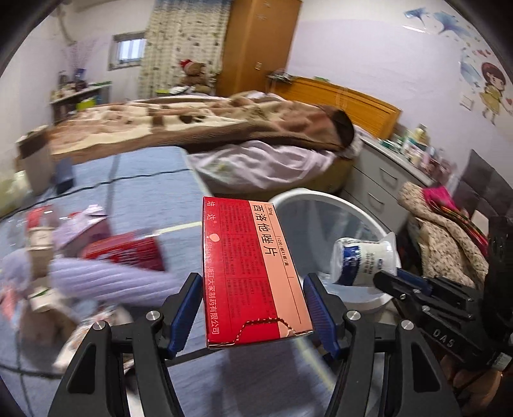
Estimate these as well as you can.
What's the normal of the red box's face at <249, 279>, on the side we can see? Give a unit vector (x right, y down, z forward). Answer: [0.22, -0.73, -0.65]
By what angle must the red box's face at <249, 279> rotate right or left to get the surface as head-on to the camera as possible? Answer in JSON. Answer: {"turn": "left", "degrees": 12}
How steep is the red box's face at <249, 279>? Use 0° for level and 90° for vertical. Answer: 4°
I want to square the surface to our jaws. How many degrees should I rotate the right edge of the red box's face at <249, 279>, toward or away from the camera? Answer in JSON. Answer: {"turn": "toward", "degrees": 11}
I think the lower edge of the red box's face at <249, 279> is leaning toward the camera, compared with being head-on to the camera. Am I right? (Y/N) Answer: Y
